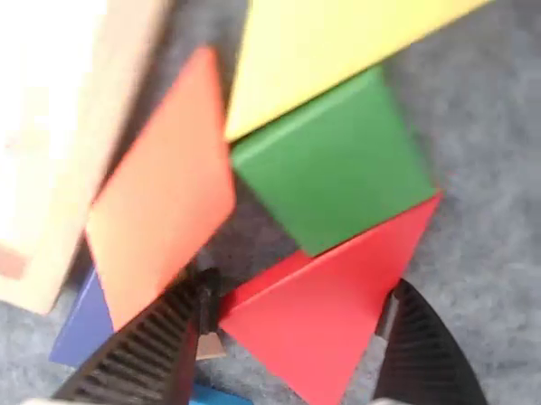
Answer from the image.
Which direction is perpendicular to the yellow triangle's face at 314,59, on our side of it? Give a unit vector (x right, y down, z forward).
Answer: x=-0.04, y=0.46, z=-0.89
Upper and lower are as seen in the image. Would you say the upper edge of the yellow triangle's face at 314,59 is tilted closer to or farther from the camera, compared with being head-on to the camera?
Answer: Closer to the camera.
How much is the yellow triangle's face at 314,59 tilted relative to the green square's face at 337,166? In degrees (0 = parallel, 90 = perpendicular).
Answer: 8 degrees.
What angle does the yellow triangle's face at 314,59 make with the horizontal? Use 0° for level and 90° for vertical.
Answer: 4 degrees.
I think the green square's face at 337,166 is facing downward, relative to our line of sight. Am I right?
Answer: Yes.
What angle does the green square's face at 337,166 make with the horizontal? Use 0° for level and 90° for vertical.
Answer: 3 degrees.
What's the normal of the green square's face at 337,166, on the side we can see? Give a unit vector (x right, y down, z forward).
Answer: x=0.03, y=0.55, z=-0.83
